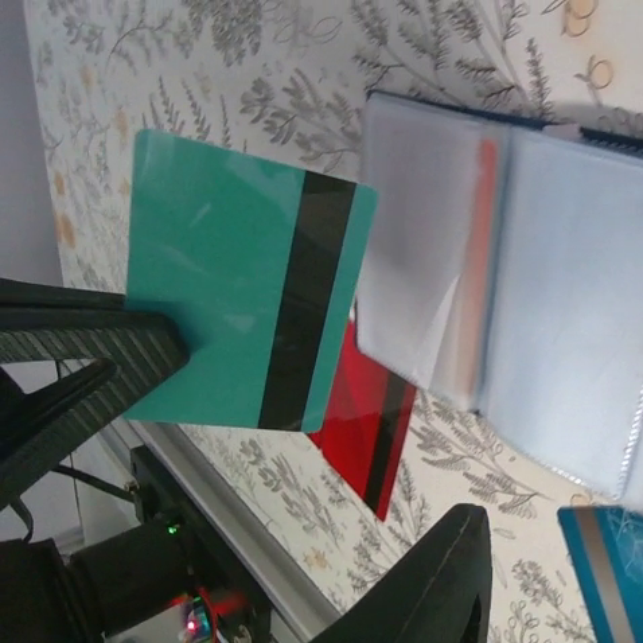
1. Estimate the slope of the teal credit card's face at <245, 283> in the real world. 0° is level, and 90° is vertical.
52 deg
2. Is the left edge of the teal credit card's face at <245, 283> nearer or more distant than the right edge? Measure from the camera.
more distant
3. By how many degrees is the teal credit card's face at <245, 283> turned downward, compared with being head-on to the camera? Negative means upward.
26
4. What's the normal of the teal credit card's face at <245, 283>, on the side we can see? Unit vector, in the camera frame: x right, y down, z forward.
(-0.12, 0.48, -0.87)
